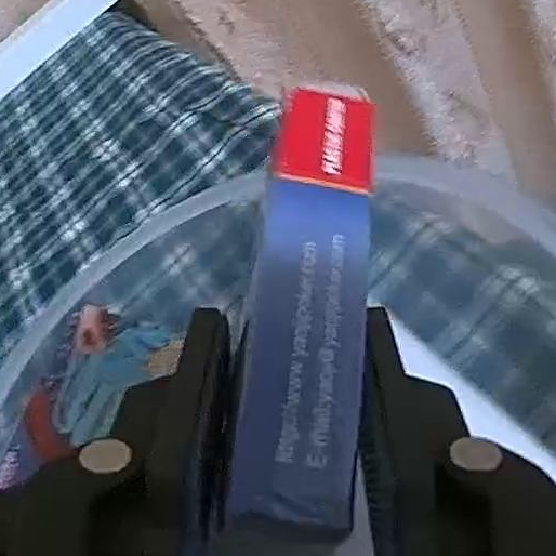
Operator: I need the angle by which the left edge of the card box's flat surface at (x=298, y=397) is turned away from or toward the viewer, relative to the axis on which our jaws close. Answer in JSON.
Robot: {"direction": "toward", "degrees": 4}
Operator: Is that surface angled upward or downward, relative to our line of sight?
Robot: up
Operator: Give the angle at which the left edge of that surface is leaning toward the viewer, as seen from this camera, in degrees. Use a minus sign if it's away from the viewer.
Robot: 6
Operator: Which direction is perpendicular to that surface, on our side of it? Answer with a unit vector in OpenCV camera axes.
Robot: (0.07, -0.44, -0.89)
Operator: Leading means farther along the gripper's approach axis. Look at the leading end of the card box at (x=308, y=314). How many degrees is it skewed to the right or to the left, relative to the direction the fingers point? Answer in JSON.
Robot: {"direction": "right", "degrees": 7}
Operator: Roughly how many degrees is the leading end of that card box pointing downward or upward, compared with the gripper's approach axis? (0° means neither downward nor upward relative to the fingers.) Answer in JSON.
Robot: {"direction": "up", "degrees": 36}
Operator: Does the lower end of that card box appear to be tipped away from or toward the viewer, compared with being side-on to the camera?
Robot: toward
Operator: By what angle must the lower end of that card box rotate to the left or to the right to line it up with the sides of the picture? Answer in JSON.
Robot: {"turn": "right", "degrees": 5}
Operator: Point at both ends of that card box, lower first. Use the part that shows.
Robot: (x=286, y=537) and (x=327, y=88)
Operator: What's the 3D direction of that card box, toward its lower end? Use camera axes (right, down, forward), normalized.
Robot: (-0.10, 0.87, -0.48)
